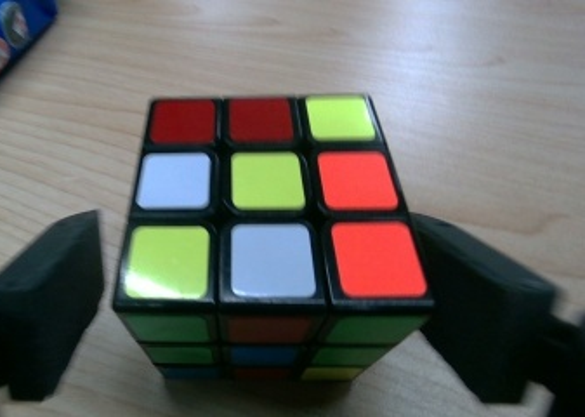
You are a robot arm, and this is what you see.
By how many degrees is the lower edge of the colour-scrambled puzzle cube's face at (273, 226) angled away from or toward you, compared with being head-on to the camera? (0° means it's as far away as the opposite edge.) toward by 31 degrees
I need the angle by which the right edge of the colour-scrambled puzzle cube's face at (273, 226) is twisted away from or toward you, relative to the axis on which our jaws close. toward by 3 degrees
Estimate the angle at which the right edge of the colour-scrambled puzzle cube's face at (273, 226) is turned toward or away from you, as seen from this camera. away by 5 degrees
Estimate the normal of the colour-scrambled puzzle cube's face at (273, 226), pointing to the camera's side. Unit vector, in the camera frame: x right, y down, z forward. x=0.12, y=-0.56, z=-0.82
